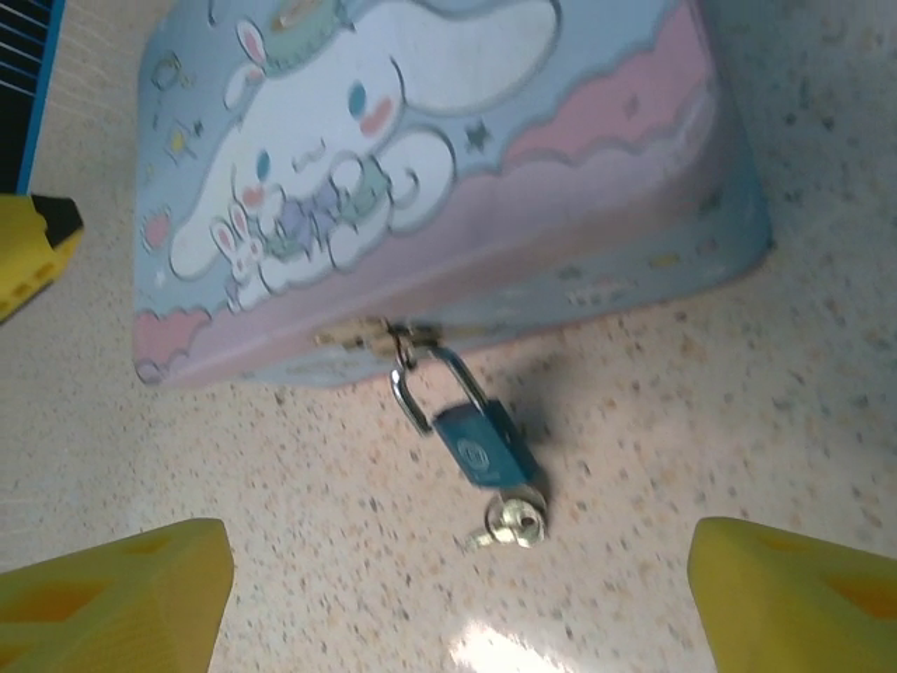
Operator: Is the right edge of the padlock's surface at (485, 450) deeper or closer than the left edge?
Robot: closer
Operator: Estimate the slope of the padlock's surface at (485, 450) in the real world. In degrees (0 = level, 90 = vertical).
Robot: 25 deg
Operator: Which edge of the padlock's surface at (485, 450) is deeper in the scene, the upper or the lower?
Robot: the lower edge
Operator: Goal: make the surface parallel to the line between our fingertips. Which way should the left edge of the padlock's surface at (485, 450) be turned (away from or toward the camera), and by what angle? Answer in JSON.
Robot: {"turn": "toward", "degrees": 27}
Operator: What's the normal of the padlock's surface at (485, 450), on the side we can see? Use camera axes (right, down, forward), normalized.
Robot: x=-0.46, y=0.27, z=-0.85
